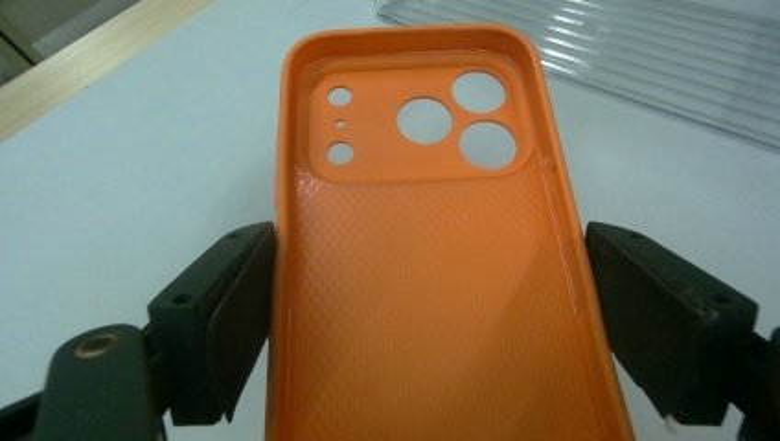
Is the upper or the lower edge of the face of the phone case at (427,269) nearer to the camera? Lower.
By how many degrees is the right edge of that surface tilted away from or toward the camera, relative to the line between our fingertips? 0°.
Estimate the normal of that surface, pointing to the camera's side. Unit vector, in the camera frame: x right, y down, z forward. x=0.00, y=-0.36, z=-0.93
